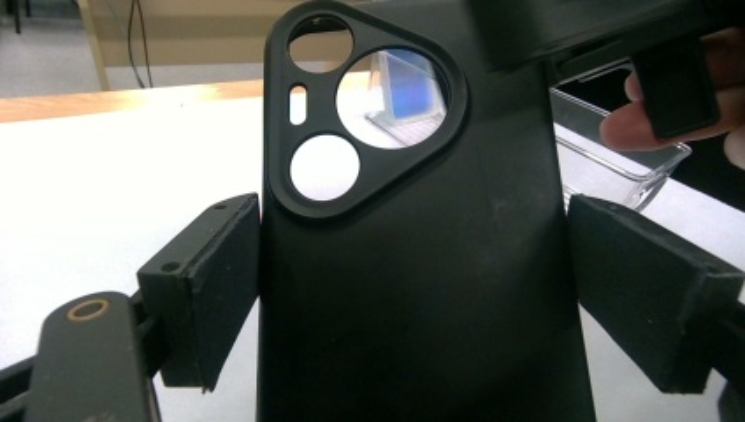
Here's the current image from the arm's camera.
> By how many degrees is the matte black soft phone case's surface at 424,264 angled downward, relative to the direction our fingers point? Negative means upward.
-27
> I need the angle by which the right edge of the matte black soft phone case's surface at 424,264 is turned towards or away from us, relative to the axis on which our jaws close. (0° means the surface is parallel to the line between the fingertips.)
Towards us by 2°.
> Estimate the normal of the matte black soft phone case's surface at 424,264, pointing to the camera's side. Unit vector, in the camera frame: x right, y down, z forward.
[-0.03, -0.15, -0.99]
